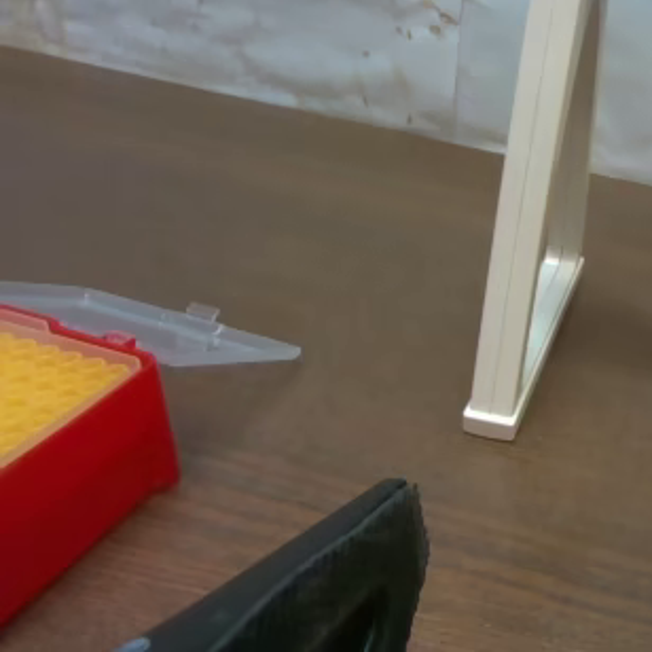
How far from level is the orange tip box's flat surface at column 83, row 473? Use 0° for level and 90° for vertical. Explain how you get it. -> Normal (right, down, forward): (0.84, 0.27, -0.48)
Up: (-0.07, -0.81, -0.58)
Result: 90 degrees.
